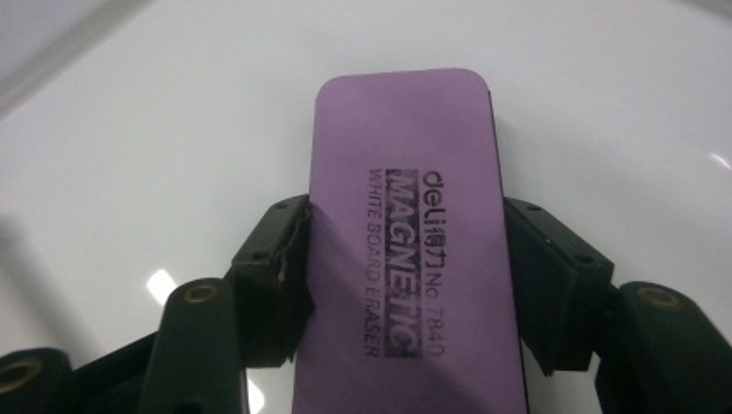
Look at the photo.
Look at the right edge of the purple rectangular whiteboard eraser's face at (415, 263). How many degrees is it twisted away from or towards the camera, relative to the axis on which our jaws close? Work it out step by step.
Normal (right, down, forward): x=-0.11, y=-0.29, z=-0.95
Line between the fingertips: x=1.00, y=0.01, z=0.01
Result: towards by 7 degrees
